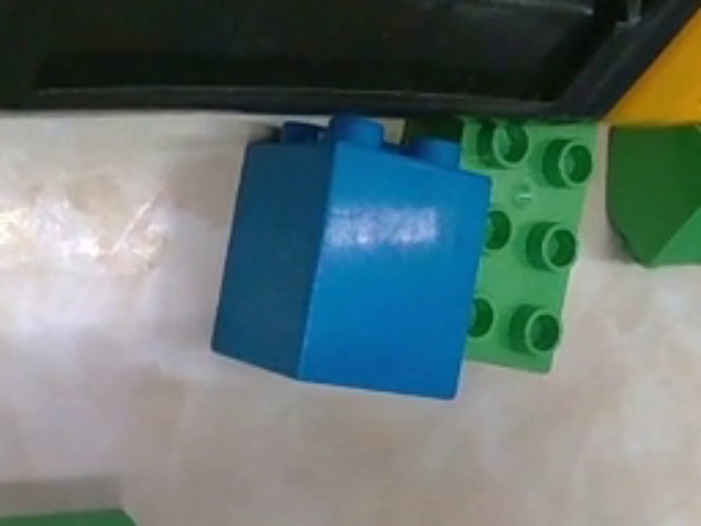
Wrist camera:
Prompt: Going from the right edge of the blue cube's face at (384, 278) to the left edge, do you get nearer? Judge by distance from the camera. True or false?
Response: true

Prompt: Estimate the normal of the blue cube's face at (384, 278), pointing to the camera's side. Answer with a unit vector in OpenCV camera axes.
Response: (0.52, 0.07, -0.85)

